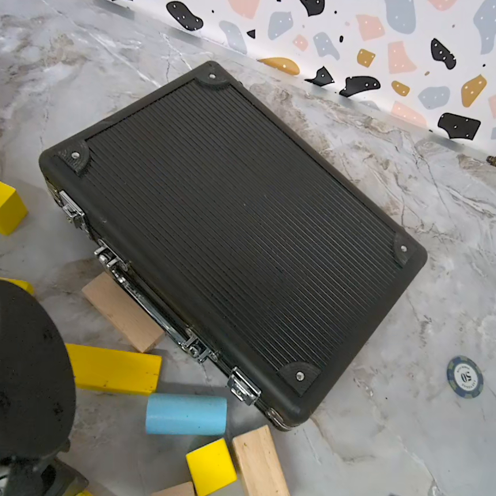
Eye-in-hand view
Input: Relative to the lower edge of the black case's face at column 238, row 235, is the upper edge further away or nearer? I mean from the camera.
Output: further away
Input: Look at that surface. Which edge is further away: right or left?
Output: the right edge
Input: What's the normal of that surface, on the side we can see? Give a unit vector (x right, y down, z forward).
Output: x=0.14, y=-0.51, z=-0.85
